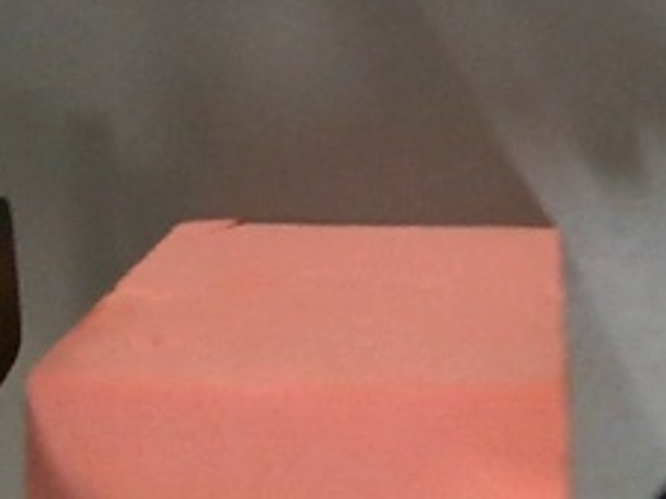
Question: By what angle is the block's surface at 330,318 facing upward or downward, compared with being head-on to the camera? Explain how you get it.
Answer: Normal (right, down, forward): x=-0.02, y=-0.94, z=-0.33
Result: 68° upward.

